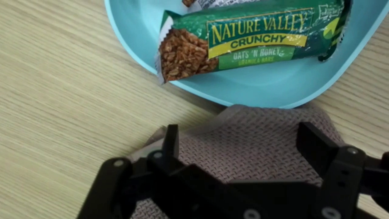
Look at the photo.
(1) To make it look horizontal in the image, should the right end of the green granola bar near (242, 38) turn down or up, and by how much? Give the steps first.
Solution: Ends: right (350, 23); left (153, 51)
Result: Turn it 8 degrees down.
